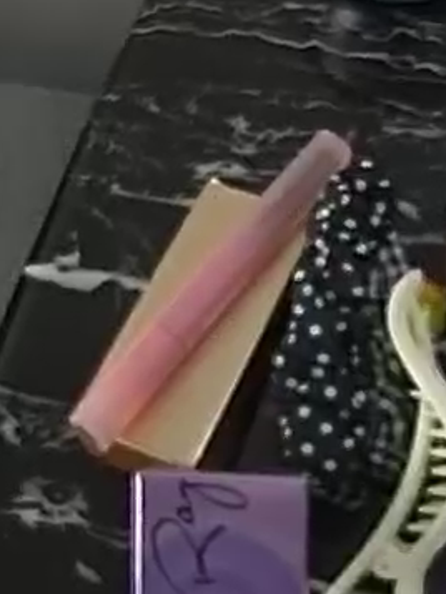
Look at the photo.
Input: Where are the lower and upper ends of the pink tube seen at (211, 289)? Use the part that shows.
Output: (81, 439) and (344, 141)
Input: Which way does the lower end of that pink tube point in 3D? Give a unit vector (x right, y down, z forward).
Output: x=-0.62, y=0.71, z=-0.32
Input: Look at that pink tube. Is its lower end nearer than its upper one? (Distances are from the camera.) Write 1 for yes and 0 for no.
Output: 1
